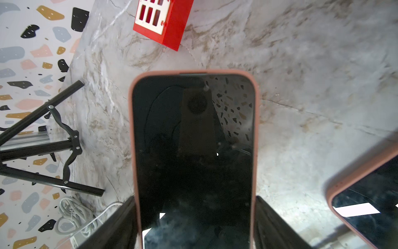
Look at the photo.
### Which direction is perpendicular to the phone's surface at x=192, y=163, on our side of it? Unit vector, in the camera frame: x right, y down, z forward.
x=0.01, y=0.10, z=-0.99

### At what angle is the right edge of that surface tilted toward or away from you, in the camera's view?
3 deg toward me

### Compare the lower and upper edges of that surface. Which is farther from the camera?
the lower edge

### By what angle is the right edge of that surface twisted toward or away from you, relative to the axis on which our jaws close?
0 deg

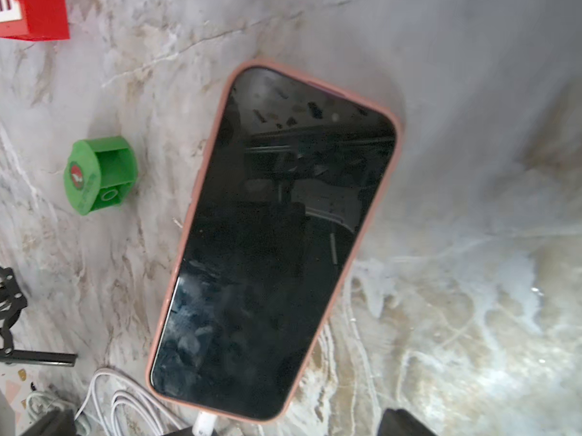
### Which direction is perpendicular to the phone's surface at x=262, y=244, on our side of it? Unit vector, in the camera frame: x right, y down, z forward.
x=0.15, y=0.25, z=-0.96

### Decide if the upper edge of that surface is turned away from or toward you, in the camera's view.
toward me

